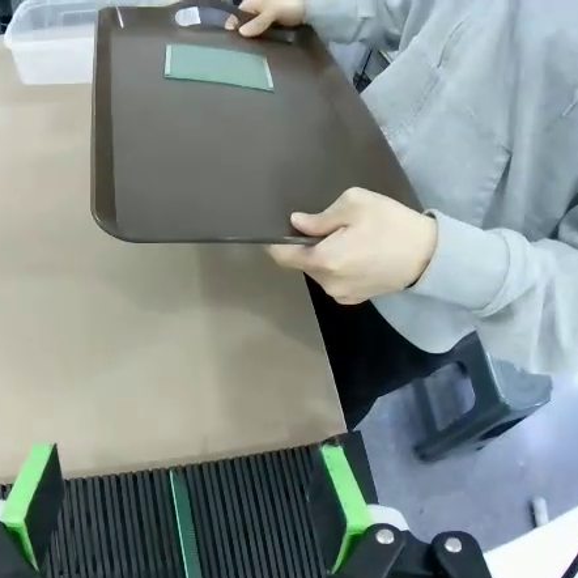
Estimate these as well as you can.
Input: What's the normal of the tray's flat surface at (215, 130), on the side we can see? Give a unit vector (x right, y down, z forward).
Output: x=0.32, y=-0.53, z=-0.79
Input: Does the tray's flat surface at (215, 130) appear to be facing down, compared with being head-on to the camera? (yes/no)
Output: No.
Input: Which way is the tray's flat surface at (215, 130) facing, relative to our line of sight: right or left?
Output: Right.
